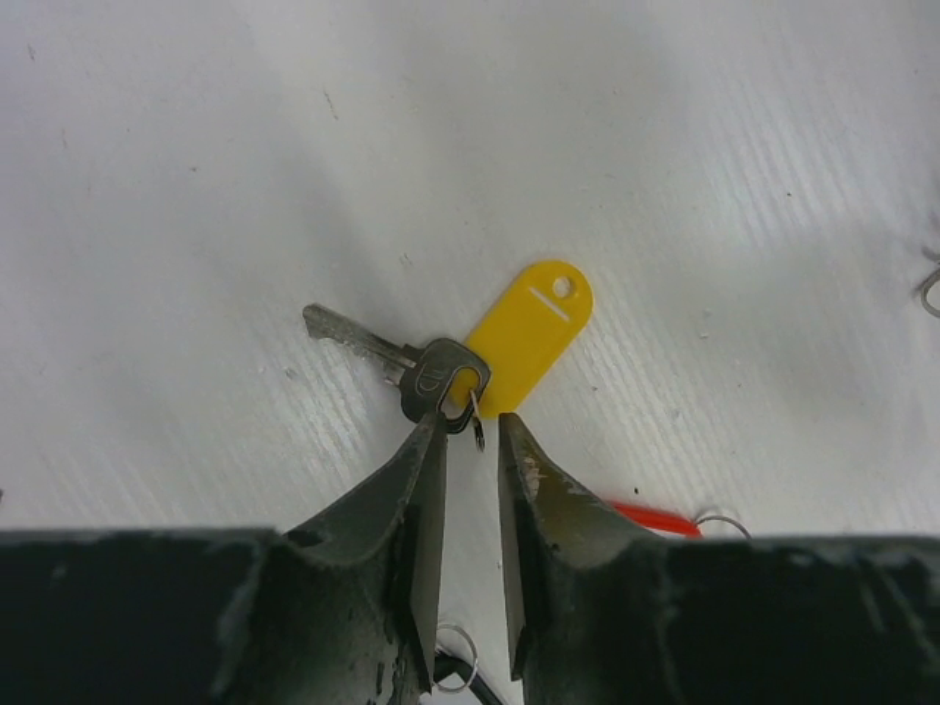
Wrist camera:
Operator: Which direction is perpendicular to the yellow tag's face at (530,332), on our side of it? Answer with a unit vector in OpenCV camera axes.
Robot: [0.05, 0.11, -0.99]
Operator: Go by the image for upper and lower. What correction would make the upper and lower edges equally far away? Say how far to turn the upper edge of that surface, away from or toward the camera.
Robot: Turn it 5 degrees away from the camera.
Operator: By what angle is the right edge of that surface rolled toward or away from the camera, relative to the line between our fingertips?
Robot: 3 degrees away from the camera.
